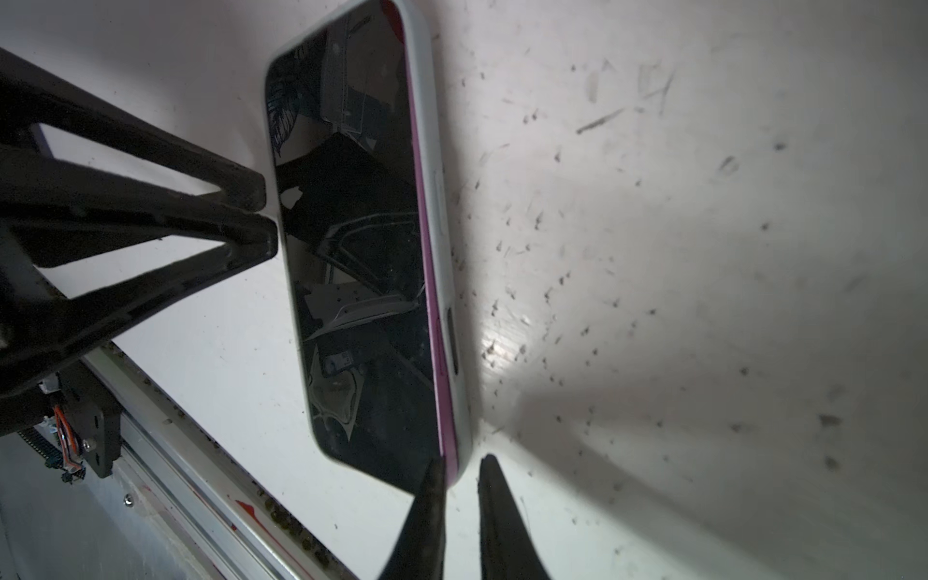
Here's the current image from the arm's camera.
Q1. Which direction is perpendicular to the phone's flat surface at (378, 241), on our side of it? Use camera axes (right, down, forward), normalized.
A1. (-0.47, 0.16, -0.87)

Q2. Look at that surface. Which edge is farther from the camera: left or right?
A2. left

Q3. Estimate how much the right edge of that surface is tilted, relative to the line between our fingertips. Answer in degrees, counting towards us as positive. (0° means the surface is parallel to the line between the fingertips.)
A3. 29

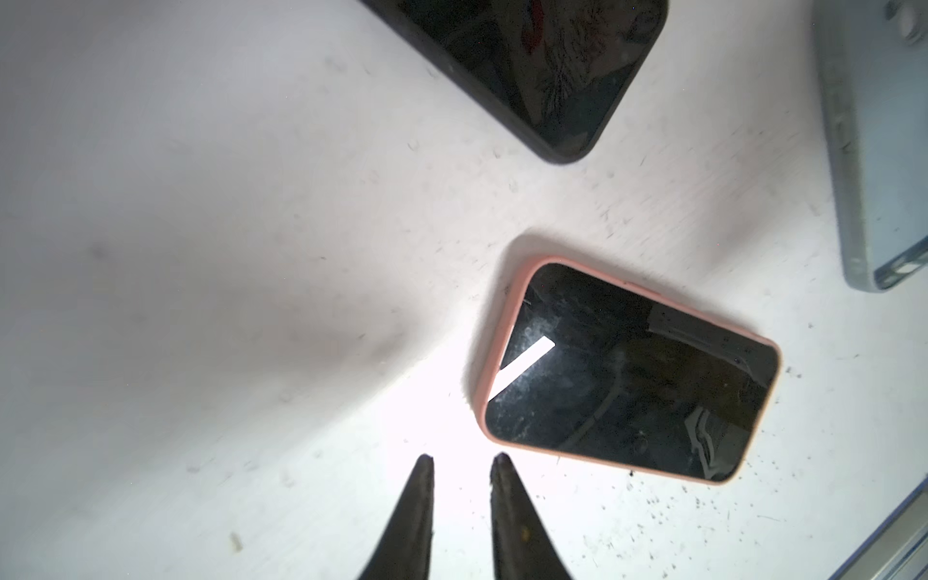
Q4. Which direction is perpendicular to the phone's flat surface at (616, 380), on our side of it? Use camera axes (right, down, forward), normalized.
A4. (0.24, 0.21, -0.95)

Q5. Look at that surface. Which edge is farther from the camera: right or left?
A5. right

